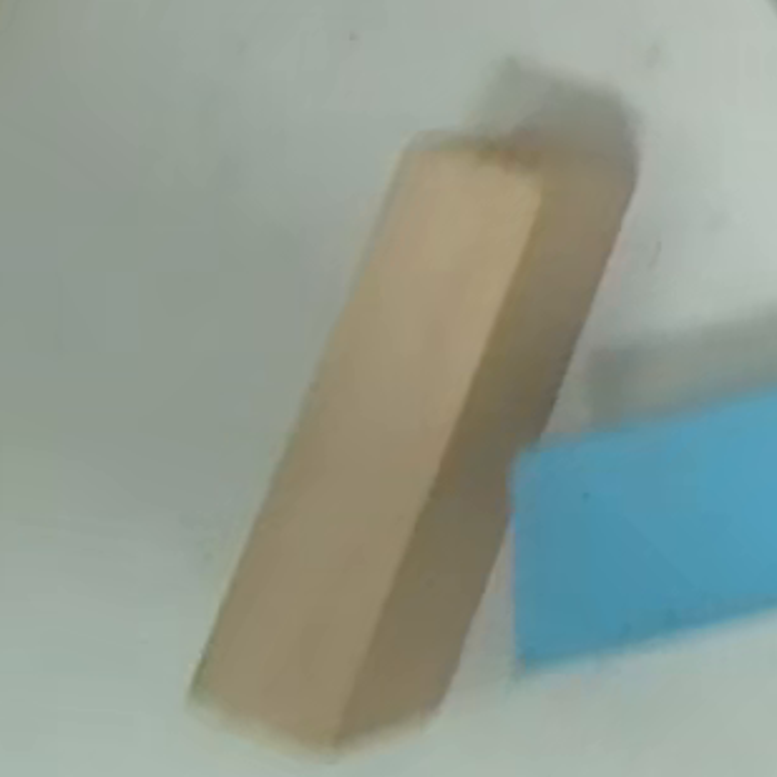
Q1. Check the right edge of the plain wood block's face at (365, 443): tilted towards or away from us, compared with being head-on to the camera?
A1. towards

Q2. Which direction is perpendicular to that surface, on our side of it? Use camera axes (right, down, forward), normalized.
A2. x=-0.72, y=0.08, z=-0.69

